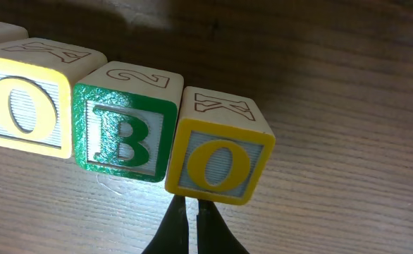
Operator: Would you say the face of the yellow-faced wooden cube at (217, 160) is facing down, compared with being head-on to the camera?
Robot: yes
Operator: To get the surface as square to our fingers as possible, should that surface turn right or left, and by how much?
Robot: turn it right by 1°
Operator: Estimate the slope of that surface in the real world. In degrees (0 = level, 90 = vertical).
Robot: 2°
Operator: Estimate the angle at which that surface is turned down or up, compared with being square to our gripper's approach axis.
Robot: down by 1°
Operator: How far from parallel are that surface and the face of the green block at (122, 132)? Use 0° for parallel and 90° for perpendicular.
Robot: 2°
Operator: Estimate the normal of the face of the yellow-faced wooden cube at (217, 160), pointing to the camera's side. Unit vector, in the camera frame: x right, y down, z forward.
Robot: (0.05, 0.43, -0.90)
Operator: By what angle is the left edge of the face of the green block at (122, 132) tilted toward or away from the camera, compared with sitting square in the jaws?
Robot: away by 3°
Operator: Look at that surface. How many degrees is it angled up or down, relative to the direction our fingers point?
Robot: down by 2°
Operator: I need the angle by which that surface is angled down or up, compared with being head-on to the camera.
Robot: down by 29°
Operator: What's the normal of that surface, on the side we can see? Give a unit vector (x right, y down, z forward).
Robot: (0.03, 0.45, -0.89)
